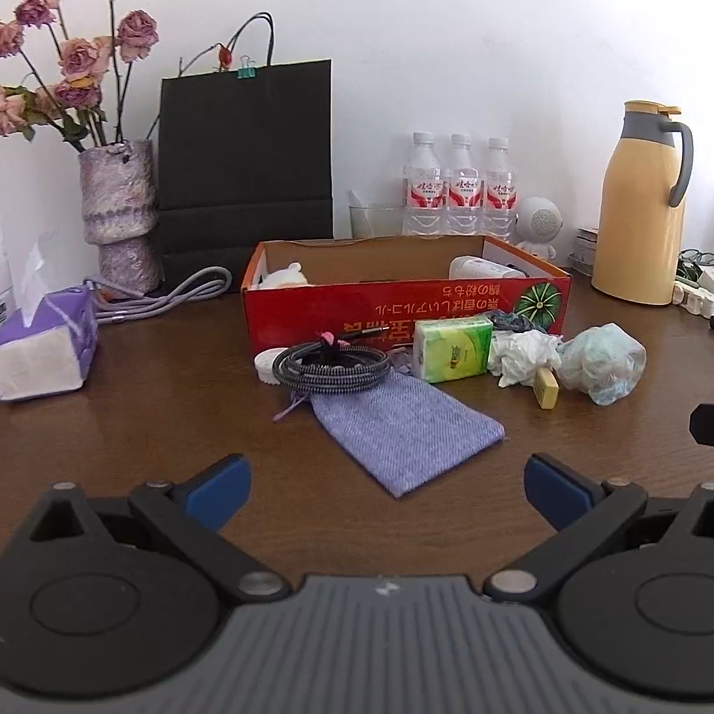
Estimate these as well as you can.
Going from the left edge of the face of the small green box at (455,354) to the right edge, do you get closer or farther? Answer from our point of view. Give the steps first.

Normal (right, down, forward): (0.28, 0.44, -0.85)
Result: farther

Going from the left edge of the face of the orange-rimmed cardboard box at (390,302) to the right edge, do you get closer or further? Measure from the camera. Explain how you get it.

Normal (right, down, forward): (0.13, 0.47, -0.87)
Result: further

